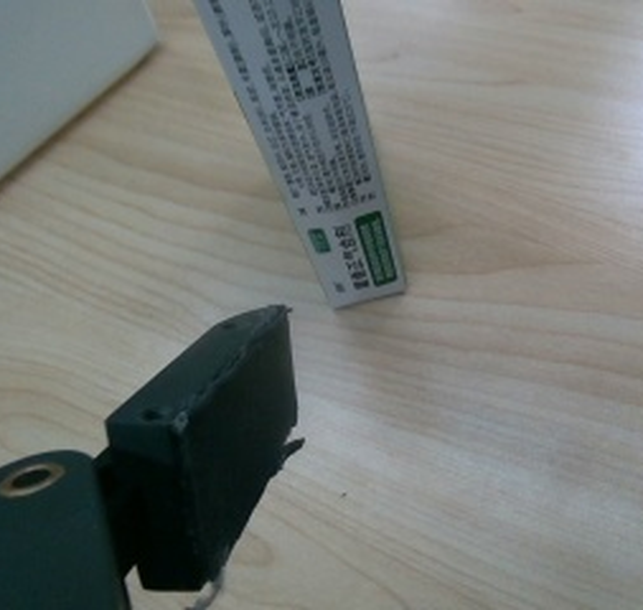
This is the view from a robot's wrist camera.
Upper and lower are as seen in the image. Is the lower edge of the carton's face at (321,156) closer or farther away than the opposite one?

Farther away

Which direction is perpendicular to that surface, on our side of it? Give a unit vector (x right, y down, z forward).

x=0.12, y=0.80, z=-0.59

